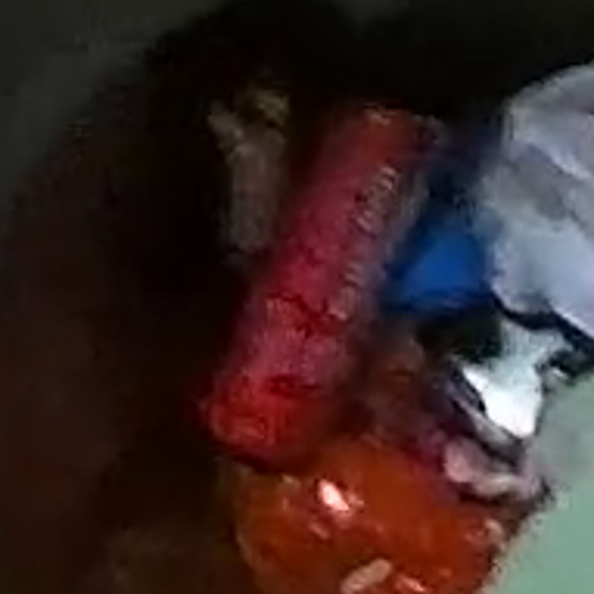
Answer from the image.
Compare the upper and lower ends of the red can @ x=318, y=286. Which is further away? the lower end
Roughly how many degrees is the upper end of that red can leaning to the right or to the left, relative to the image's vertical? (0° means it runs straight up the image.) to the right by 21°
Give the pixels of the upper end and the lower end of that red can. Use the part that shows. x=386, y=108 and x=248, y=461
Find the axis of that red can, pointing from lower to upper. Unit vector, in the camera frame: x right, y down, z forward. (0.33, -0.93, -0.16)
